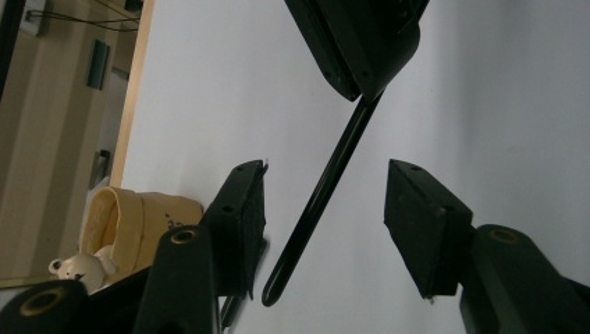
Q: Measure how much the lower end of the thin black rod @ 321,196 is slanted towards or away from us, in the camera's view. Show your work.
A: Ends: lower 266,305; upper 374,90
Axis, upper to lower (right, down, forward): (-0.45, 0.89, -0.06)
Result: towards by 1 deg
